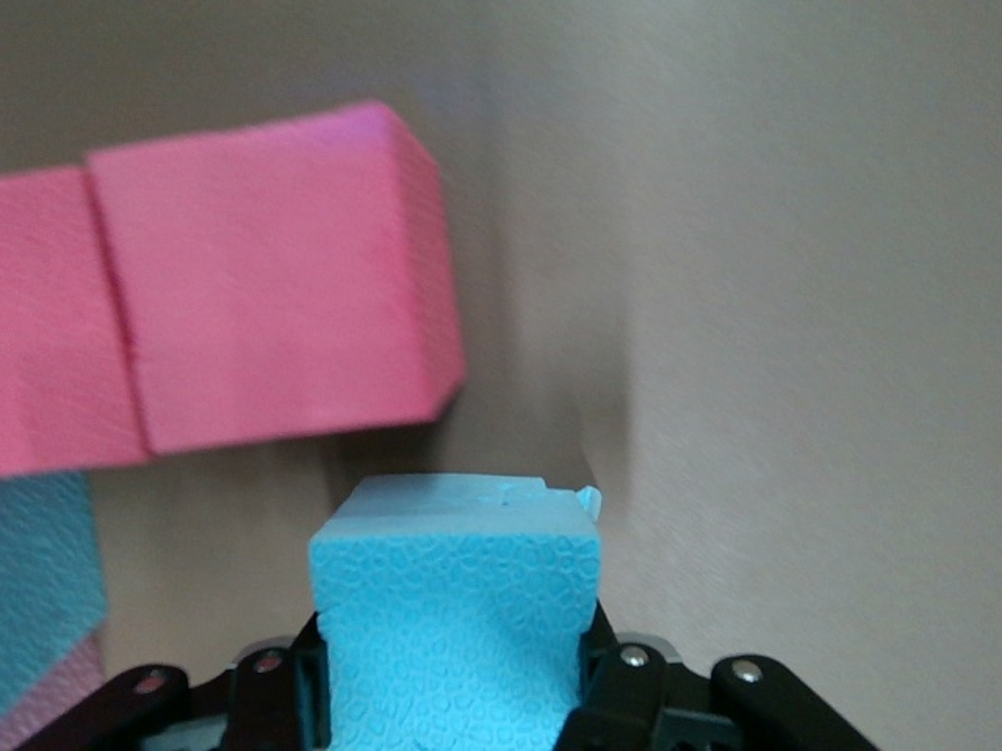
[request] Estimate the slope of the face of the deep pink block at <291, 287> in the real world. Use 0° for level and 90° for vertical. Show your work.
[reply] Normal (right, down, forward): [-0.03, 0.11, -0.99]
Up: [-0.06, 0.14, -0.99]
Result: 2 degrees
